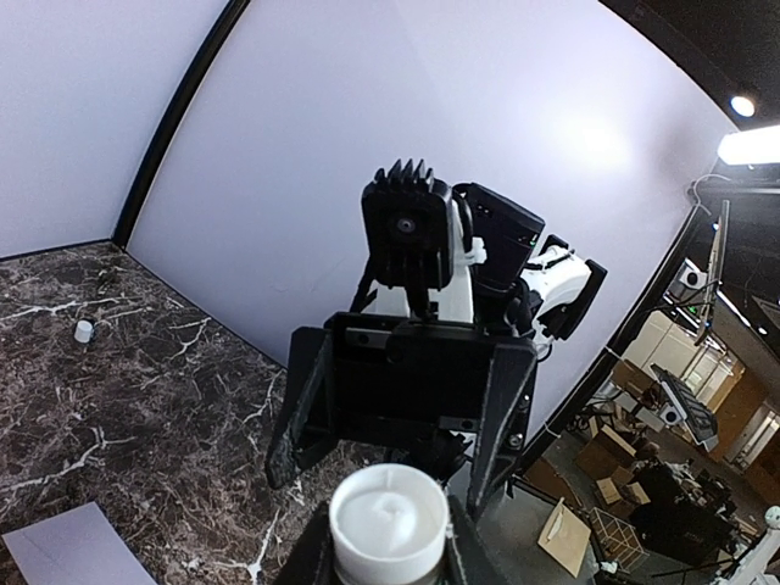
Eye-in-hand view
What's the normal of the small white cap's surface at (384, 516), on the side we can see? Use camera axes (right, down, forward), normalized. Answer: (0.05, -0.79, -0.61)
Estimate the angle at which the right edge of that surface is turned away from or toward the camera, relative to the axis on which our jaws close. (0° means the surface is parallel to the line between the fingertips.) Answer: Away by 3 degrees.
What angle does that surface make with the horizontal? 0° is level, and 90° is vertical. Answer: 35 degrees.
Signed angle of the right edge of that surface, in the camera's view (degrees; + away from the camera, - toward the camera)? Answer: 3
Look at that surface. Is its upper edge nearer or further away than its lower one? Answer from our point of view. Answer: Further away.
